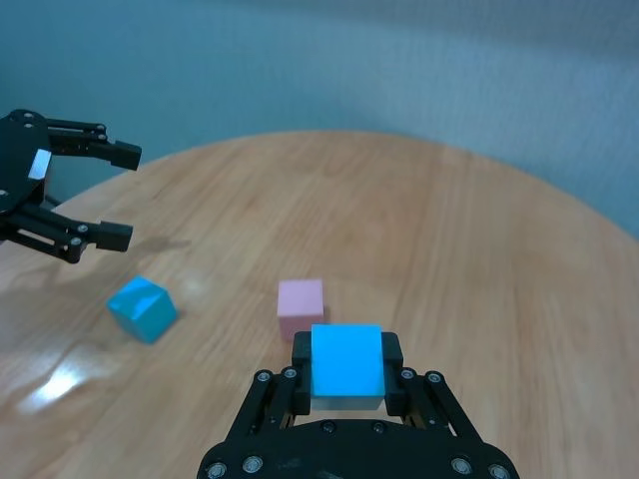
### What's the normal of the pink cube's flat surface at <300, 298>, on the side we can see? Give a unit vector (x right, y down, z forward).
(-0.03, -0.73, -0.68)

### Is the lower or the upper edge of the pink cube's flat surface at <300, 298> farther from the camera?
upper

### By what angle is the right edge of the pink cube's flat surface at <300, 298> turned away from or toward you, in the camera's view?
toward by 5°

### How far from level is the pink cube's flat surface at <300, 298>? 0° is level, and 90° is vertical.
1°

